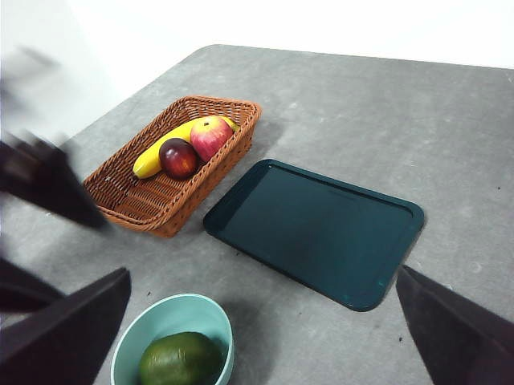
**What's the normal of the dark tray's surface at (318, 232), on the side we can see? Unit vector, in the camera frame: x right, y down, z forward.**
[-0.23, -0.70, -0.68]

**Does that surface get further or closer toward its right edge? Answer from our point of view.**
closer

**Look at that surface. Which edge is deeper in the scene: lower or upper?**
the upper edge

